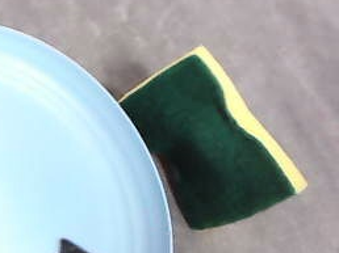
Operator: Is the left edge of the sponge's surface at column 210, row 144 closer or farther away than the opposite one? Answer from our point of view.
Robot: Farther away
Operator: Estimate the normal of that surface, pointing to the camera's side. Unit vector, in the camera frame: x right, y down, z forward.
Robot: (-0.44, 0.25, -0.86)
